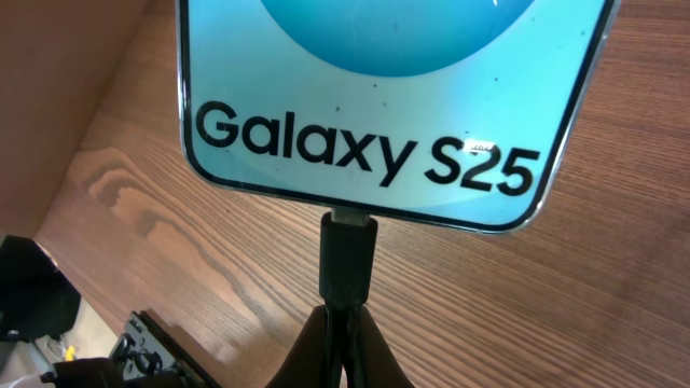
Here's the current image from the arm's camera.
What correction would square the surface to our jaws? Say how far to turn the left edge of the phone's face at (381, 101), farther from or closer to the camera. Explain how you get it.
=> Normal (right, down, forward): x=-0.17, y=0.33, z=-0.93
Line between the fingertips: x=1.00, y=0.01, z=0.00
Result: Turn it 10 degrees closer to the camera.
